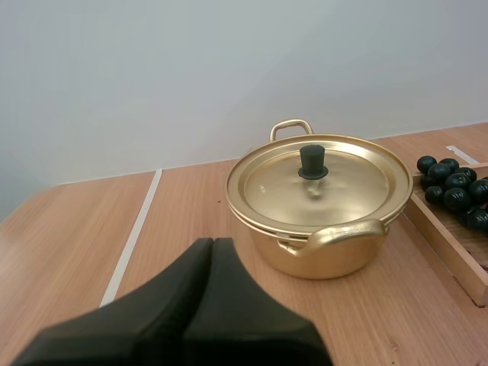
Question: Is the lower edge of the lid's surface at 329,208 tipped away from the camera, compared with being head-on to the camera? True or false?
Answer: false

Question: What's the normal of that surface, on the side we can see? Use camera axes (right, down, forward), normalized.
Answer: (-0.17, -0.84, -0.52)

